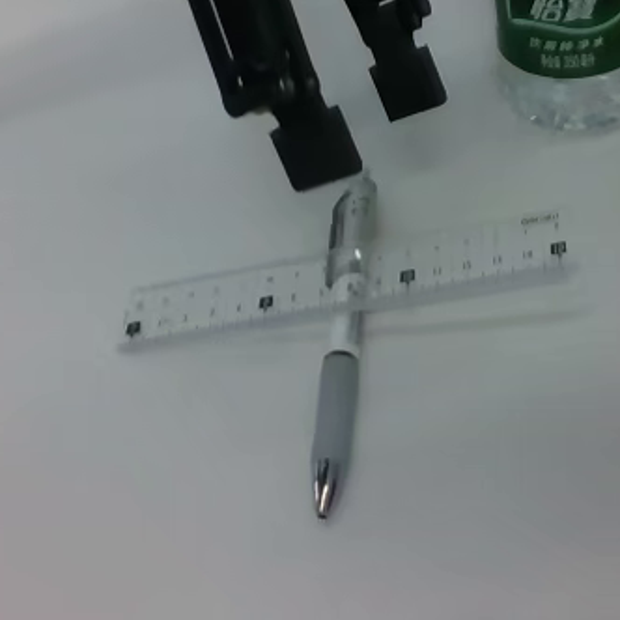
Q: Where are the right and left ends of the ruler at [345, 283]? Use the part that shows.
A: [566, 246] and [120, 321]
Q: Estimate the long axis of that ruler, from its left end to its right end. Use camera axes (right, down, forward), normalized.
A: (0.95, -0.15, -0.27)
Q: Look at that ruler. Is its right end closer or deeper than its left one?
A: closer
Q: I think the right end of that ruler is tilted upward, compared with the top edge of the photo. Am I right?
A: yes
